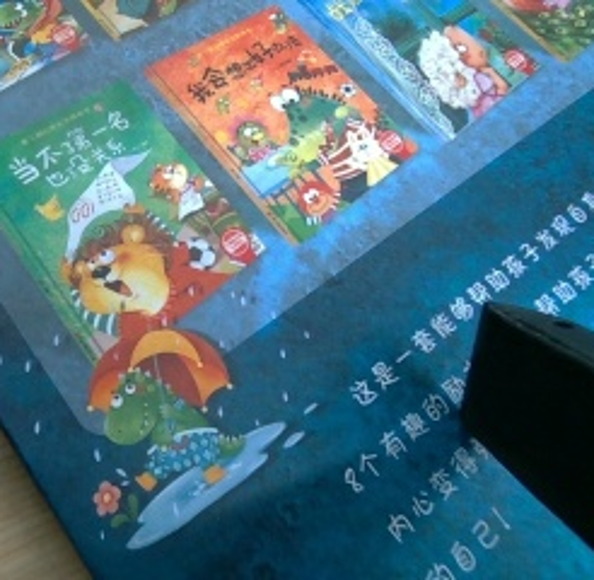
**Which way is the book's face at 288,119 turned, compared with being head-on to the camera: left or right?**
right

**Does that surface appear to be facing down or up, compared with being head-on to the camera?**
up

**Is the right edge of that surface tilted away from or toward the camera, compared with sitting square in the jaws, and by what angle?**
away from the camera by 5 degrees

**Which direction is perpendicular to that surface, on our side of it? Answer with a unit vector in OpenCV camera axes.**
x=0.33, y=-0.34, z=-0.88

